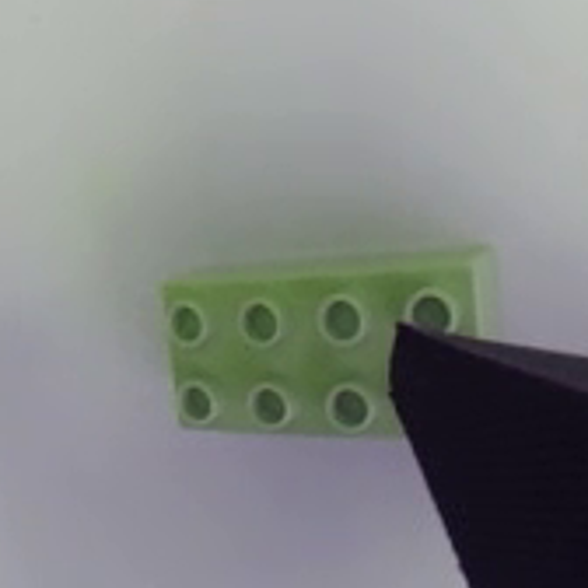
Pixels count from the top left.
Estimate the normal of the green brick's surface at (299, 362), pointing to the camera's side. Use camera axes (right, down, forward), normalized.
[-0.44, 0.20, -0.88]

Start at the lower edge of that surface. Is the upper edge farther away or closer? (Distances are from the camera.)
closer

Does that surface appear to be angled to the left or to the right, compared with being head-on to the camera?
to the left

